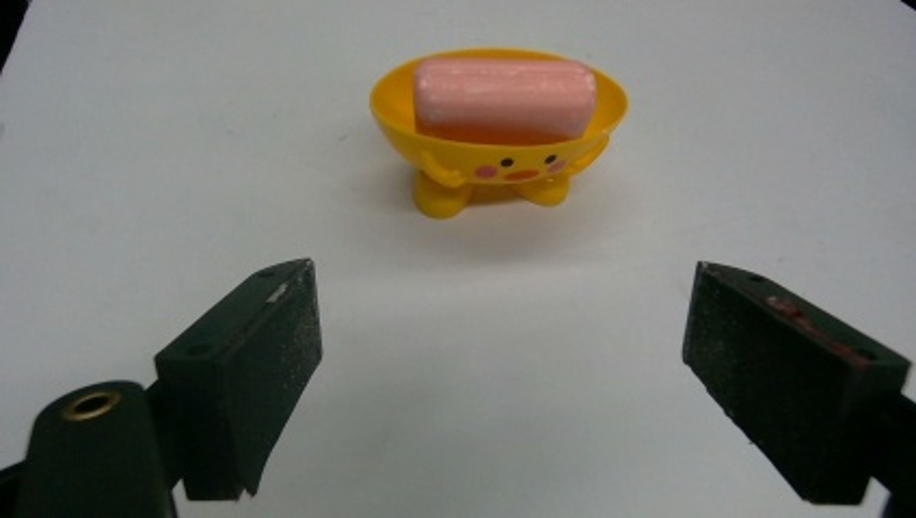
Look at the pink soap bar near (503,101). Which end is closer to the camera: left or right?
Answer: left
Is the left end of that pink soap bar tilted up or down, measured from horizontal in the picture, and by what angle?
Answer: down by 1 deg
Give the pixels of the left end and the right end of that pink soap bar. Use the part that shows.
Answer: (414,103) and (595,100)
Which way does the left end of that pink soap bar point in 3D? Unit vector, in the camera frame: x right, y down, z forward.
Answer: x=-1.00, y=0.04, z=-0.08
